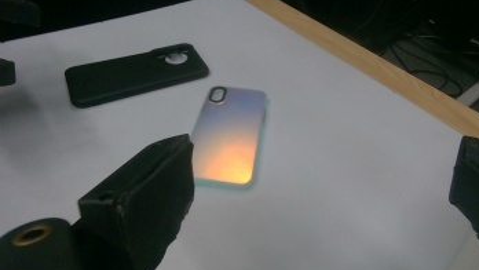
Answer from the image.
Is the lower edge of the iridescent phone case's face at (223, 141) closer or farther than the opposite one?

closer

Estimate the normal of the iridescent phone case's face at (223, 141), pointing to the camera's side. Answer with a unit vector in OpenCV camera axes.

[-0.05, -0.64, -0.77]

